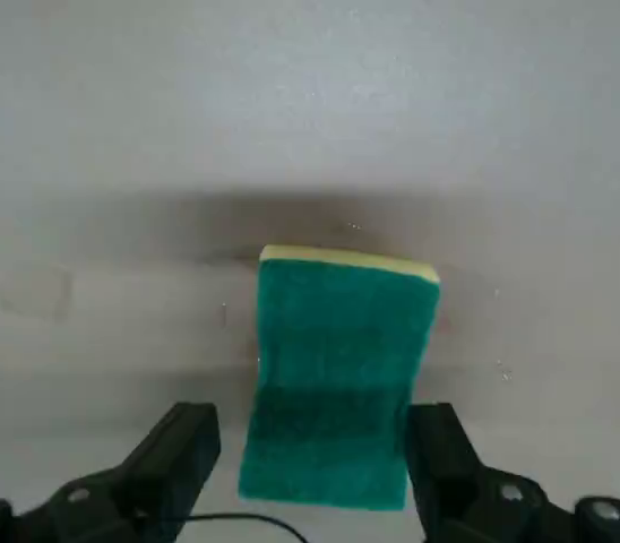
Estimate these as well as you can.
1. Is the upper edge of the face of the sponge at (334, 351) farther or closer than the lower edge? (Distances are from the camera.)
closer
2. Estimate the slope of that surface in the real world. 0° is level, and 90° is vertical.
2°
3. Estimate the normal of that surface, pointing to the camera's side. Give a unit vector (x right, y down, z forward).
[-0.04, 0.27, -0.96]
